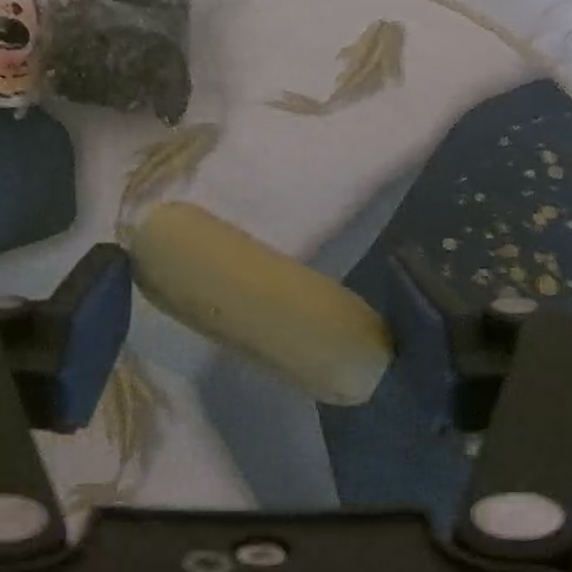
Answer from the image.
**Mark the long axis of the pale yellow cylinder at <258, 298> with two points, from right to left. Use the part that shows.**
<385, 375> and <132, 217>

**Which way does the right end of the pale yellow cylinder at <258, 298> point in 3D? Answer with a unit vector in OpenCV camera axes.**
(0.84, 0.52, -0.16)

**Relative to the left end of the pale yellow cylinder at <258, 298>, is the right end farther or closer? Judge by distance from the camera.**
Closer

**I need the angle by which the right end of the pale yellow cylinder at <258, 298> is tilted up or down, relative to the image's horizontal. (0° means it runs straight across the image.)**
32 degrees down

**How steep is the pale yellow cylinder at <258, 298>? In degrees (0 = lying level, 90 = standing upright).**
3 degrees

